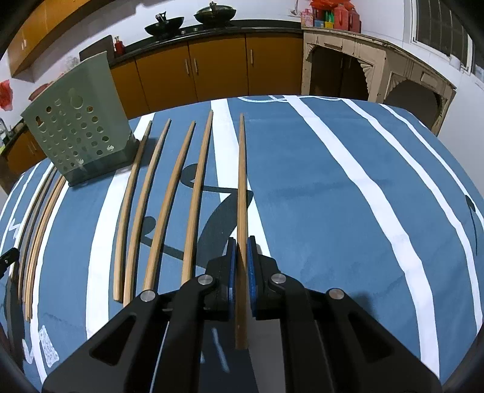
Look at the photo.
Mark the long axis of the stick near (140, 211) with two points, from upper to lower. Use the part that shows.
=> (170, 119) and (127, 306)
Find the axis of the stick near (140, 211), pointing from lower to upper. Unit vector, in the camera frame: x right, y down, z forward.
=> x=-0.12, y=-0.77, z=0.62
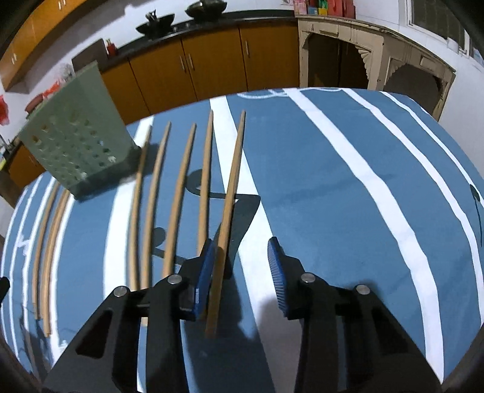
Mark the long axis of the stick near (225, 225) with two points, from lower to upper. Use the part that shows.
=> (209, 338) and (245, 110)
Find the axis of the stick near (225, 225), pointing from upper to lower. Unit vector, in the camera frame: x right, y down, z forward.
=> x=-0.09, y=0.80, z=-0.59
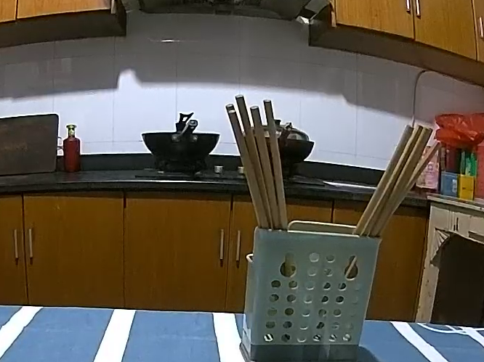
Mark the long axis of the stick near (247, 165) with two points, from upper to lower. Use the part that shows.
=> (229, 104) and (264, 228)
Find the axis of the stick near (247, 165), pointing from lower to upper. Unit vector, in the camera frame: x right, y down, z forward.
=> x=-0.24, y=-0.88, z=-0.40
